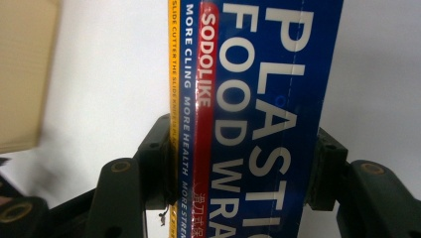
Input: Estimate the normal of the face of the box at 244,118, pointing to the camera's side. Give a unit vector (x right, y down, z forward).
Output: x=0.06, y=0.24, z=-0.97
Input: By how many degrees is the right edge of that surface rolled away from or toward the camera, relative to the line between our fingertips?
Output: away by 3°
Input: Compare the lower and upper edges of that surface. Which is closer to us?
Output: upper
